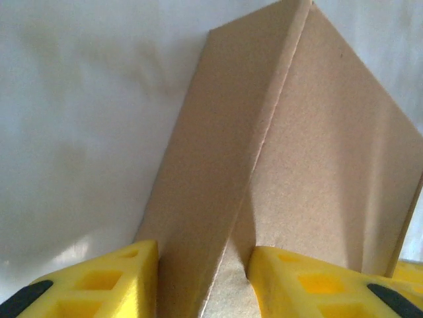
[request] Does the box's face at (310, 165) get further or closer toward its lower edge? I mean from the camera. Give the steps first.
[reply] Normal (right, down, forward): (0.57, 0.19, -0.80)
Result: further
